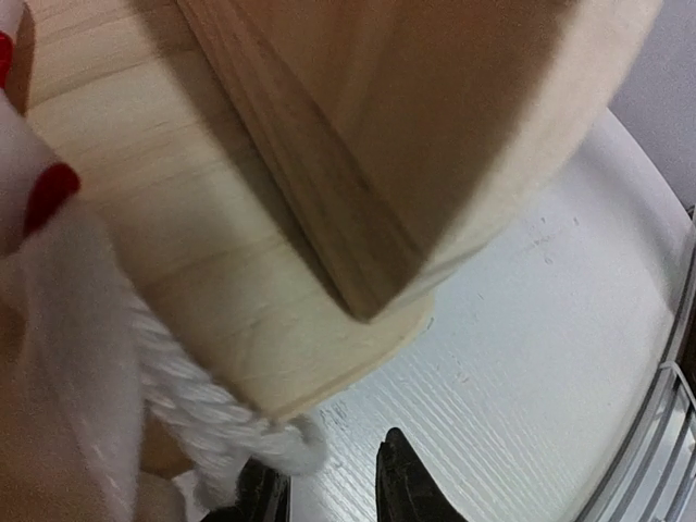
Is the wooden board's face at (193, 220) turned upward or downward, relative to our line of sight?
Upward.

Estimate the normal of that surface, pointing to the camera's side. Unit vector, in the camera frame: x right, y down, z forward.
x=0.21, y=-0.37, z=-0.90

